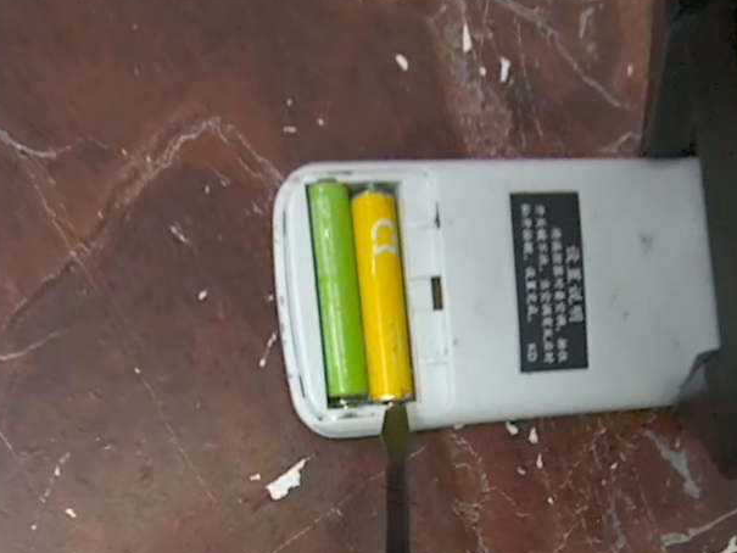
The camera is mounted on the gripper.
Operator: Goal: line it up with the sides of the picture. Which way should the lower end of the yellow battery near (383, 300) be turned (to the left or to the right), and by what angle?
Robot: Turn it left by 6°
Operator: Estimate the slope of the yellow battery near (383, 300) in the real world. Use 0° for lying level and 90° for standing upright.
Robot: 2°
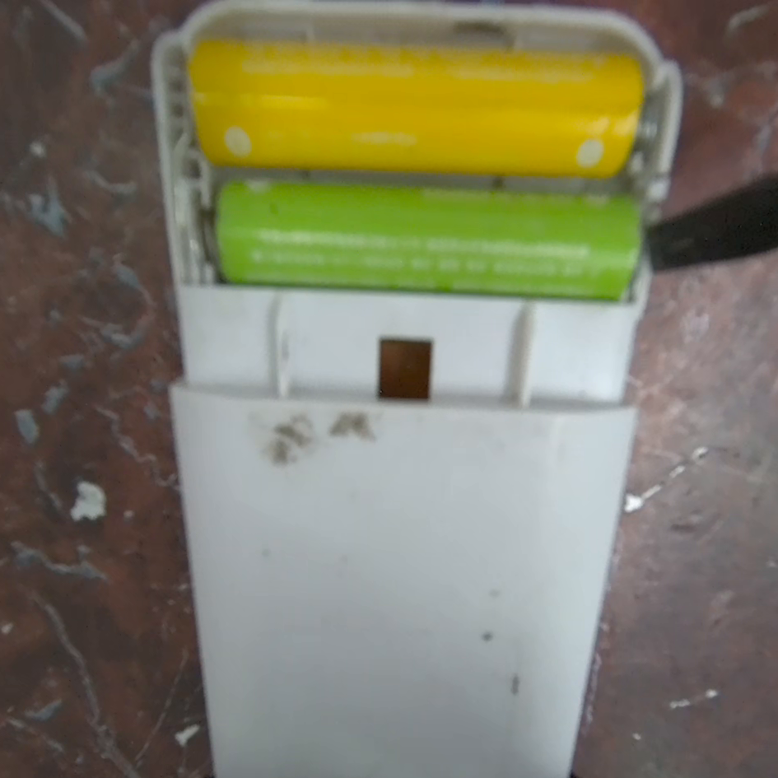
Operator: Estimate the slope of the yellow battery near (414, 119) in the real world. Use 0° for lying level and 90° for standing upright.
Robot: 1°
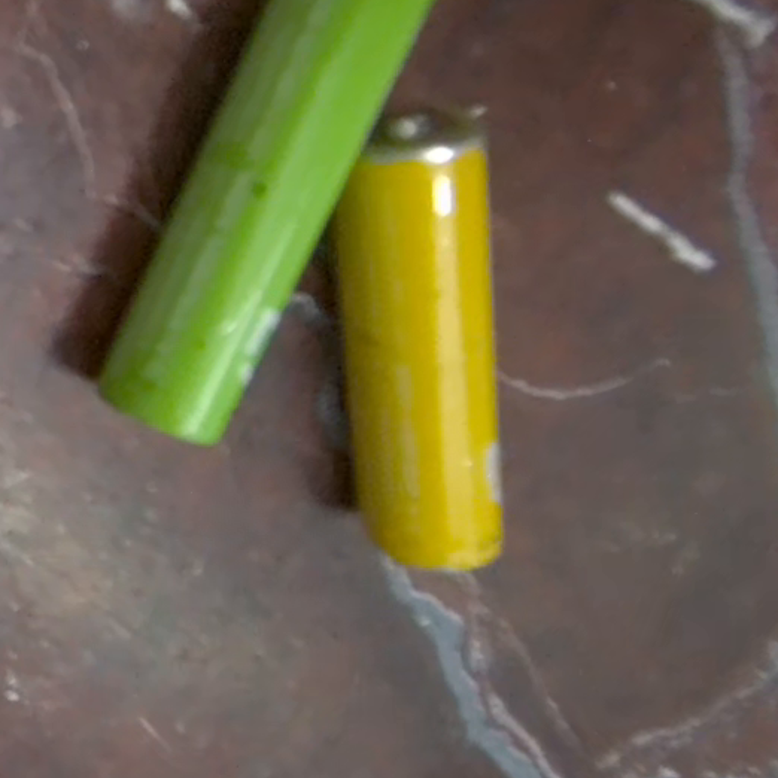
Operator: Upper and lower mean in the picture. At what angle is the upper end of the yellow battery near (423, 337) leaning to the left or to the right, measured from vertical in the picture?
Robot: Left by 3°
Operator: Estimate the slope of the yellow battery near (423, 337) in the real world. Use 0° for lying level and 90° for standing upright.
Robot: 0°
